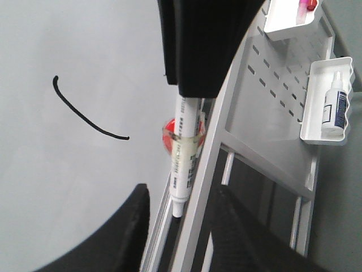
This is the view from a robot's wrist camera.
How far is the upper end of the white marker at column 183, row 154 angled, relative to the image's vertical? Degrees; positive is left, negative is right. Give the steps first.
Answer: Ends: upper column 189, row 95; lower column 177, row 217
Result: -6
